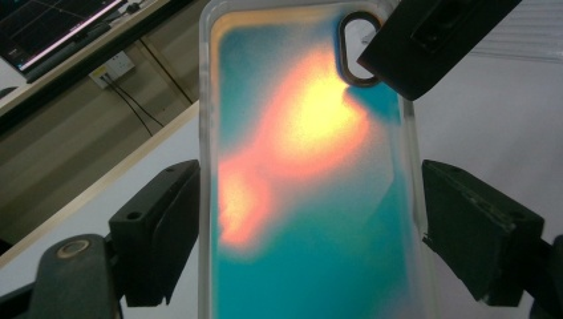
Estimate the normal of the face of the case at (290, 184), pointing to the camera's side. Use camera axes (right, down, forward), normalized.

(-0.02, -0.17, -0.99)

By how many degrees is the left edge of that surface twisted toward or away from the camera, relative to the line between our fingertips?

1 degree away from the camera

